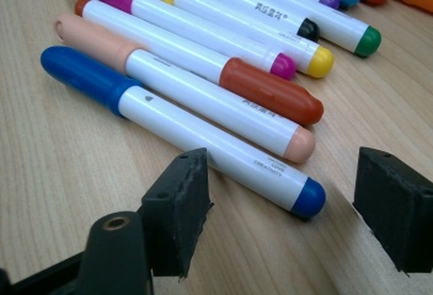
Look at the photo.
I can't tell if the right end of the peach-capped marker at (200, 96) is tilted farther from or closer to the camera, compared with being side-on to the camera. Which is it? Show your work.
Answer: Ends: right (311, 153); left (56, 21)
Axis, left to right (right, down, forward): x=0.84, y=0.47, z=-0.28
Result: Closer to the camera.
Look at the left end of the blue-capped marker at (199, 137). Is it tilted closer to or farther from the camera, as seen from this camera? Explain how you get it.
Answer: Ends: left (43, 51); right (323, 206)
Axis, right to left (right, down, forward): x=-0.84, y=-0.47, z=0.27
Result: Farther from the camera.
